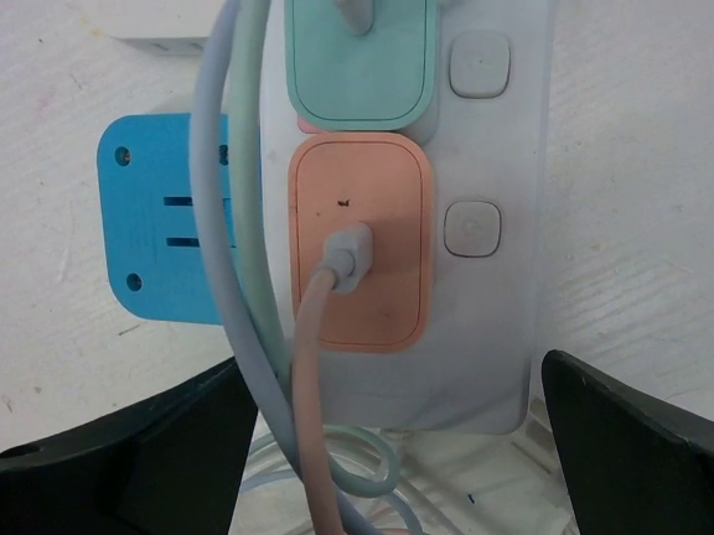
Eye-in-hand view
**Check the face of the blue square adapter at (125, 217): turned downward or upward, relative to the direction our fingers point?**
up

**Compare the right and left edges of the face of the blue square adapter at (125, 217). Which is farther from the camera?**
left

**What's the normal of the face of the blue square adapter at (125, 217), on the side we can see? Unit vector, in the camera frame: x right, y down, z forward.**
x=-0.30, y=0.11, z=-0.95

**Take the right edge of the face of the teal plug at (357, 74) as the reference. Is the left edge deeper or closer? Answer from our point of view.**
deeper

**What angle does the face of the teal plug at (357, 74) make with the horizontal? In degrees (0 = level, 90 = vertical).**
2°

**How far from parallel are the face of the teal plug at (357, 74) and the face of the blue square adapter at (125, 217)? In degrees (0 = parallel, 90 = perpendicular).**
7°

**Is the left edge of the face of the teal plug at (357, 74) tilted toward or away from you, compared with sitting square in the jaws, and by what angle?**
5° away

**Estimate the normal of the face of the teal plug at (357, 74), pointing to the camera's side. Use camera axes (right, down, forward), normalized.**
x=-0.19, y=0.08, z=-0.98

